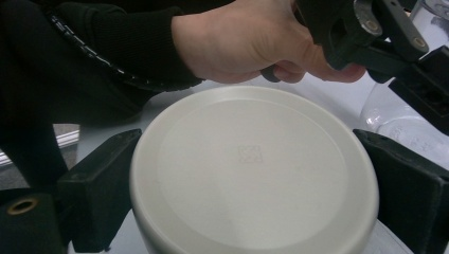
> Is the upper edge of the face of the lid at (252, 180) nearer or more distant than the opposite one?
more distant
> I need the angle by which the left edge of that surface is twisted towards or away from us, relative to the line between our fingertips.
0 degrees
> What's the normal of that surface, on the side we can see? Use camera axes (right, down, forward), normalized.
(0.02, -0.67, -0.74)
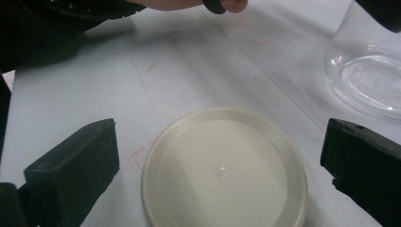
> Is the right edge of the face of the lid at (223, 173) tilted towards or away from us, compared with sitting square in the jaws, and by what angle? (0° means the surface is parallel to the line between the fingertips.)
towards us by 5 degrees
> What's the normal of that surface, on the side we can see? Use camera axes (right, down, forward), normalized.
(-0.08, -0.59, -0.80)
